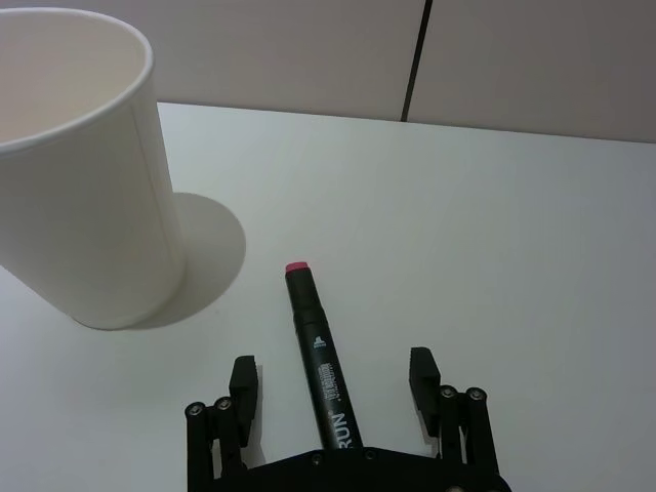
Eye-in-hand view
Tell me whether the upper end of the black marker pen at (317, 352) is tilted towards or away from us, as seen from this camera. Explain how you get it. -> Ends: upper (295, 262); lower (342, 451)
Axis, lower to upper (right, down, forward): x=-0.24, y=-0.73, z=0.64
Result: away
